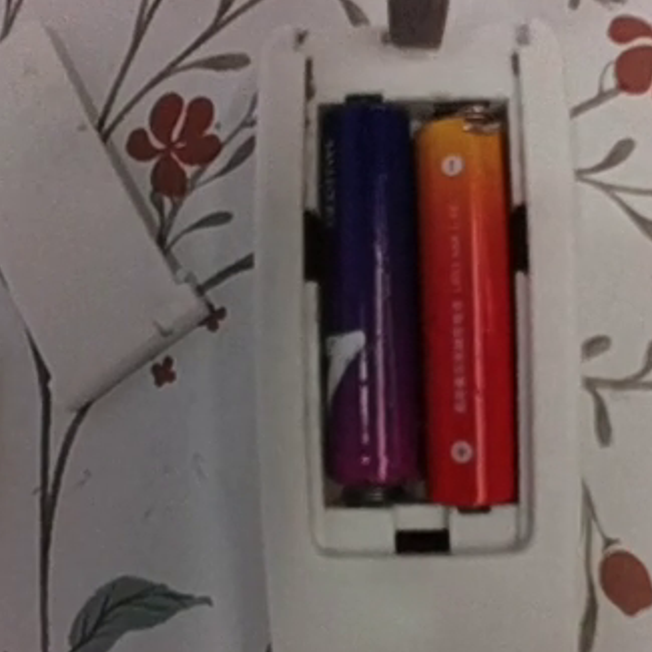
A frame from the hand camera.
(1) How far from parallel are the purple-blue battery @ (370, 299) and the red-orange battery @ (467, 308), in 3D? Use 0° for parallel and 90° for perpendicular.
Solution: 0°
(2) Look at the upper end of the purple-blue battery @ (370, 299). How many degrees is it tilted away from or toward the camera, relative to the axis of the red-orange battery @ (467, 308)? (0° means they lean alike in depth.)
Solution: 0°
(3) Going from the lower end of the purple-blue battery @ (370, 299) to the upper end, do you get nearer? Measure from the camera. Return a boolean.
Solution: False
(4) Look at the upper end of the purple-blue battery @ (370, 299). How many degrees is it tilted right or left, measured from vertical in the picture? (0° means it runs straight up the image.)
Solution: 1° left
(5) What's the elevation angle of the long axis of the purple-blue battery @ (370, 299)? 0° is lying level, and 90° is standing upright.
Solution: 1°
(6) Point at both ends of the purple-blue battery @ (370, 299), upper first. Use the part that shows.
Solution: (367, 100) and (377, 498)
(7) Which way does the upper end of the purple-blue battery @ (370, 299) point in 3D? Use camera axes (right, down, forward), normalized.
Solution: x=-0.03, y=-0.99, z=0.10
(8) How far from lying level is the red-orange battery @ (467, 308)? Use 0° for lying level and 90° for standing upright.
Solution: 1°
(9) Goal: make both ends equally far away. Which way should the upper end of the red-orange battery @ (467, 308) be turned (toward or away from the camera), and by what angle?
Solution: Turn it 7° toward the camera
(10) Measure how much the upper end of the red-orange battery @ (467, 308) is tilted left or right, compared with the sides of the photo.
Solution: 2° left
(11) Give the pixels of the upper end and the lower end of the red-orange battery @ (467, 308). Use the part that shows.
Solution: (458, 107) and (474, 508)
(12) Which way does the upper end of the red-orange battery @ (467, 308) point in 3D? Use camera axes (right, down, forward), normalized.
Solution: x=-0.03, y=-0.99, z=0.10
